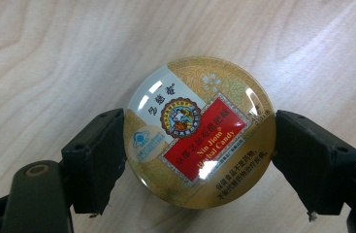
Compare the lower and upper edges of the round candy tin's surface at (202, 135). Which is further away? Lower
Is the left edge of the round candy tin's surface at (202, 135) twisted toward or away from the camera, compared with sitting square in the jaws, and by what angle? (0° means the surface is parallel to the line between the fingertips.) 0 deg
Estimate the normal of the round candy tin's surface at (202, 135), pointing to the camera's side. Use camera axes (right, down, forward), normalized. [0.00, 0.08, -1.00]
